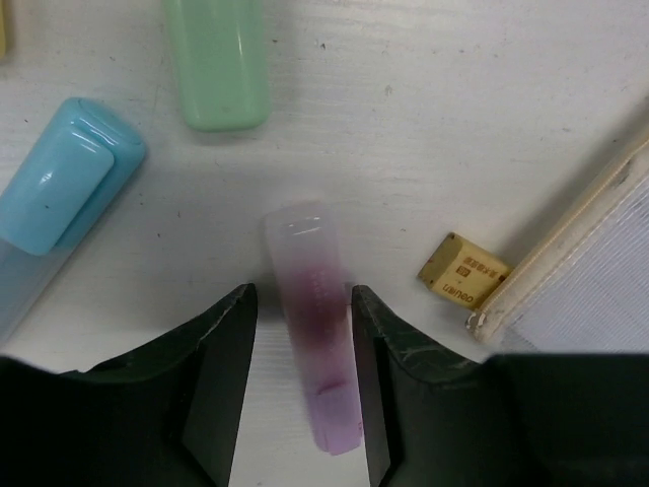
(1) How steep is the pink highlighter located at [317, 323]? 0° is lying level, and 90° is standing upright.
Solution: 3 degrees
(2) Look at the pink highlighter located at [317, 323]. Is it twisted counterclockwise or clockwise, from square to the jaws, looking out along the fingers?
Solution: CCW
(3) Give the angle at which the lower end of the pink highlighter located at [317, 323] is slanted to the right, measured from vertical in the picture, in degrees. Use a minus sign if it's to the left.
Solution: 11
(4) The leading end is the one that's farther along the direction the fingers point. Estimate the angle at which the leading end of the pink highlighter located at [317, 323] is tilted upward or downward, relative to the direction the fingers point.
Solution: 65 degrees up
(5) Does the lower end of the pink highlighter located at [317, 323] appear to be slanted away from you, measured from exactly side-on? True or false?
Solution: true
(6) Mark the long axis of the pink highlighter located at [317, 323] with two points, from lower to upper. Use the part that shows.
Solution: [343, 453] and [294, 205]
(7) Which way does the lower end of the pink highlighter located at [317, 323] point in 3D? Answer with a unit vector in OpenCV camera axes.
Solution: x=0.15, y=0.89, z=0.42
